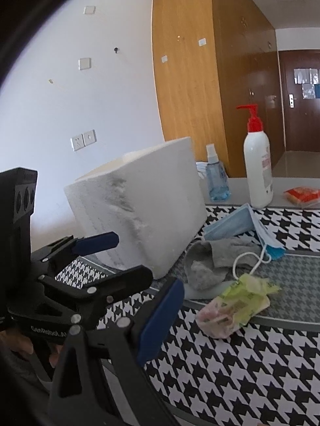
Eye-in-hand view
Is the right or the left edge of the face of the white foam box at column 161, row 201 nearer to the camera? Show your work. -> Normal (right, down, forward): x=0.74, y=0.00, z=-0.67
Result: The left edge
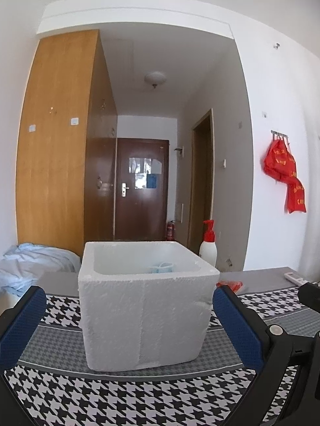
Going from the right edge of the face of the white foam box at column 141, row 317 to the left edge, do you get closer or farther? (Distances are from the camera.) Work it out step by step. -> Normal (right, down, forward): x=0.24, y=0.10, z=-0.97
Result: Closer
